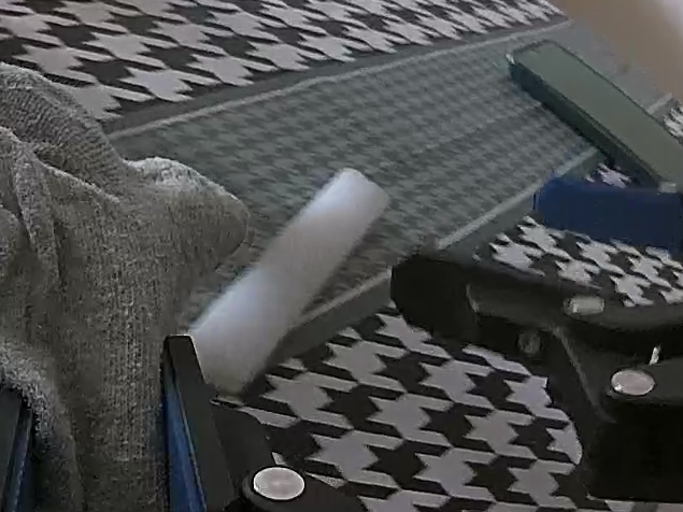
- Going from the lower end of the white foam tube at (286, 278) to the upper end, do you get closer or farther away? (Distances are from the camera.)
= Farther away
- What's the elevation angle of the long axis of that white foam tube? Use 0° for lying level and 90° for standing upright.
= 2°
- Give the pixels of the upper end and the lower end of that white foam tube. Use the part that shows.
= (368, 178) and (199, 375)
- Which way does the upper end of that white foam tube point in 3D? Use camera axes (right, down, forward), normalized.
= (0.44, -0.56, 0.70)
